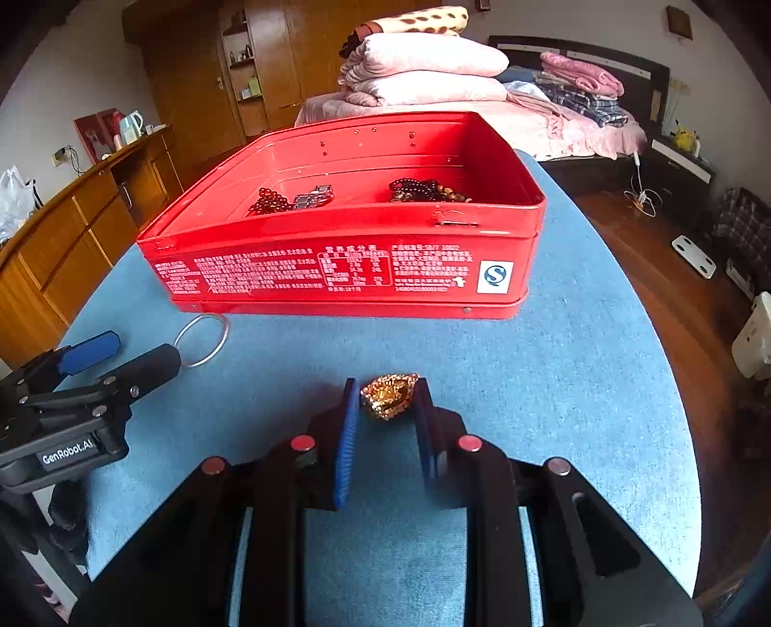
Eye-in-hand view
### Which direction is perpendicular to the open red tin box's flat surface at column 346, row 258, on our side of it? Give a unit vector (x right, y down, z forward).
(-0.12, 0.74, -0.66)

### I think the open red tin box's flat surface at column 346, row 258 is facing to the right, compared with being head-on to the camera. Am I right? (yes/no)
no

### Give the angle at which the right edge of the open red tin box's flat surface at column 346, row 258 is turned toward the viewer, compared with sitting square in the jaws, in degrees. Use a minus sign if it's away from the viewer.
7

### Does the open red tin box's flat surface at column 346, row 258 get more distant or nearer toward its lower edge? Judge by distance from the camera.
more distant

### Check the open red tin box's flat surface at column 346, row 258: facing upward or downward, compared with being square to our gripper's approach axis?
down

